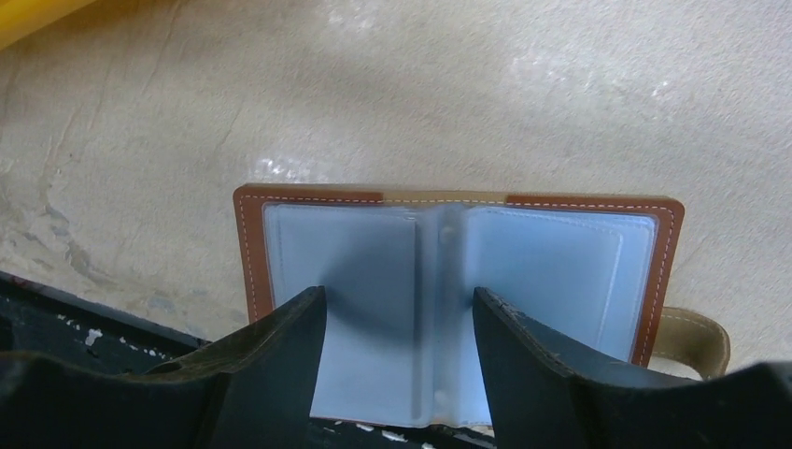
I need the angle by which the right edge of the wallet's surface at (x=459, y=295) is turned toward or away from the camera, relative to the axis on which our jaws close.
6 deg toward the camera
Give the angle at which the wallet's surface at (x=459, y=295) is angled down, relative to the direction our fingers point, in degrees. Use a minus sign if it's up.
-29
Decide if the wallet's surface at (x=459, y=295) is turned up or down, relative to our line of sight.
down
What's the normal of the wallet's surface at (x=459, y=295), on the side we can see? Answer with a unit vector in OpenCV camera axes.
[-0.13, 0.29, -0.95]
